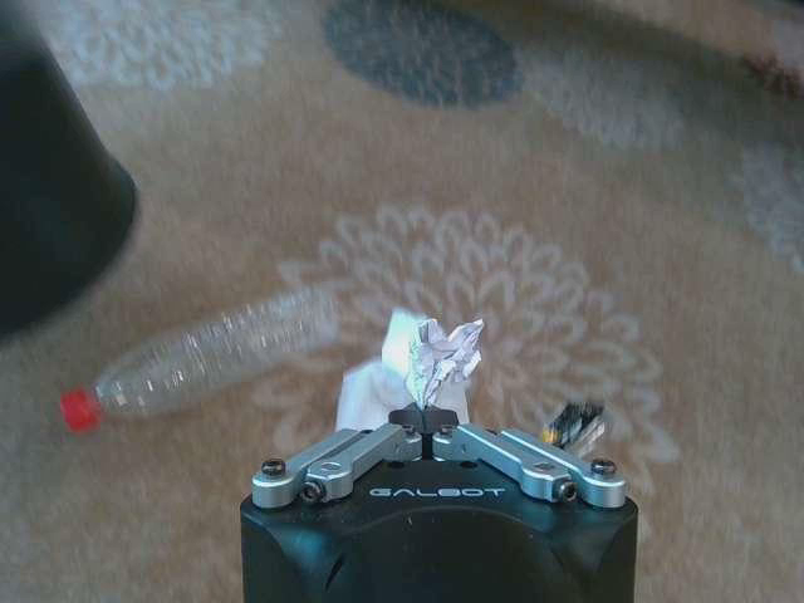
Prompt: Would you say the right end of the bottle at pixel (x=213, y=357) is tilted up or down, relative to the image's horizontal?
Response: Up.

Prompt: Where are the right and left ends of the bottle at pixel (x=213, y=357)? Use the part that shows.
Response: (x=337, y=310) and (x=62, y=414)

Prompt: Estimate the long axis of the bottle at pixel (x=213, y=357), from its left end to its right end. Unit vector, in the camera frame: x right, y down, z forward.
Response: (0.82, -0.32, 0.47)

